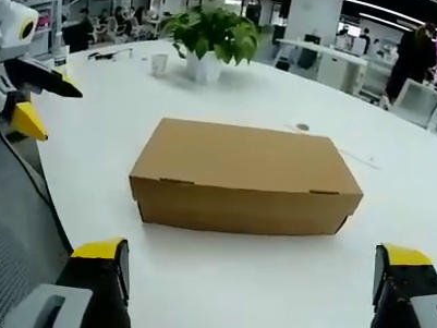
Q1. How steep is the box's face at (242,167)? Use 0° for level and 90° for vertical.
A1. 0°

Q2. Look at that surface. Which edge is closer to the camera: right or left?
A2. left

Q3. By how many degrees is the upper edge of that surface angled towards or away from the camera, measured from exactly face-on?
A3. away by 53°

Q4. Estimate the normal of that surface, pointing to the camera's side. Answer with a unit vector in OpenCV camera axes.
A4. (0.07, -0.79, -0.60)

